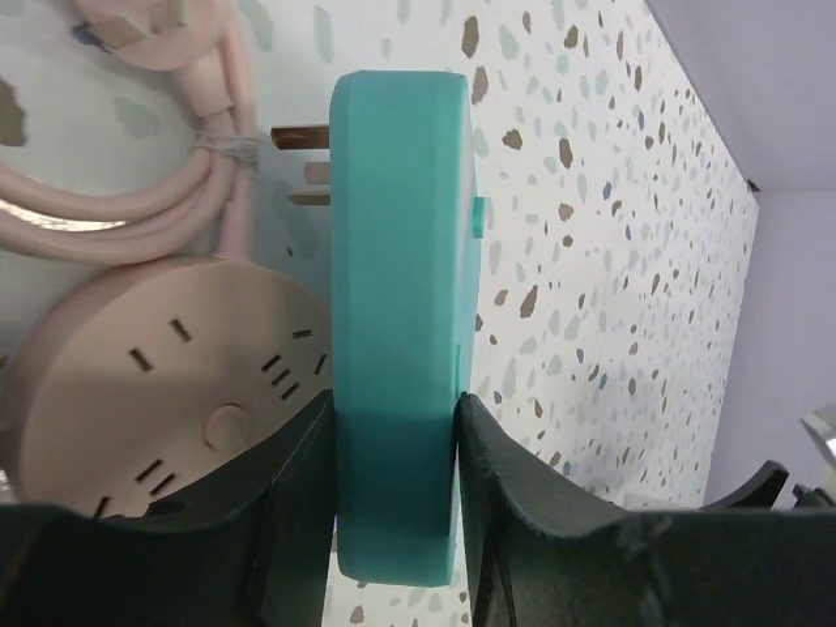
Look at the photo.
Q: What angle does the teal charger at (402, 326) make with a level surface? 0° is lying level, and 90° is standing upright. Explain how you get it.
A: Ends: lower (392, 585); upper (413, 70)
Axis, upper to lower (right, down, forward): (-0.05, 0.99, 0.16)
Up: (0.72, 0.13, -0.68)
Result: 1 deg
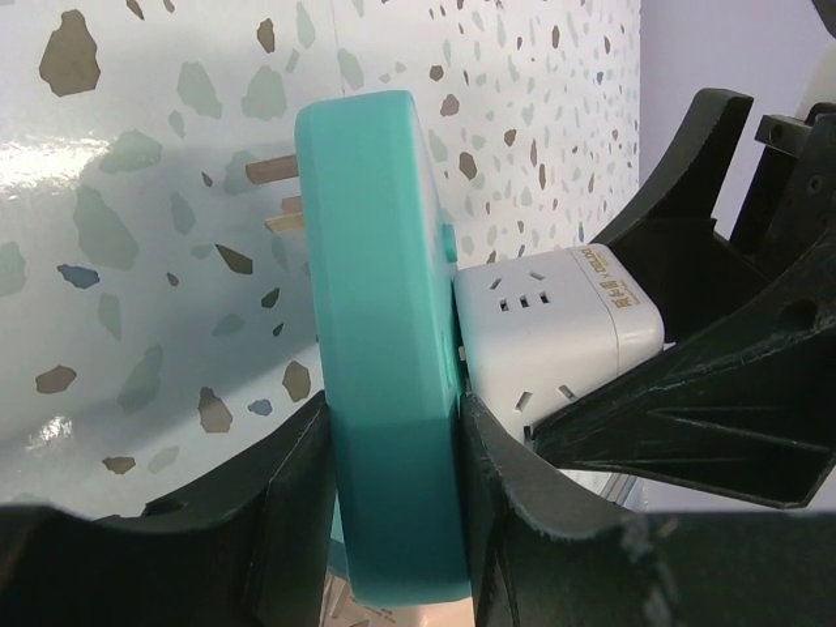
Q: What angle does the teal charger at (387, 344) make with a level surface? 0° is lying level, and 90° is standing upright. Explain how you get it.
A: Ends: upper (367, 93); lower (409, 606)
Axis, lower to upper (right, down, forward): (-0.08, -1.00, 0.00)
Up: (0.79, 0.08, -0.60)
Result: 9 deg
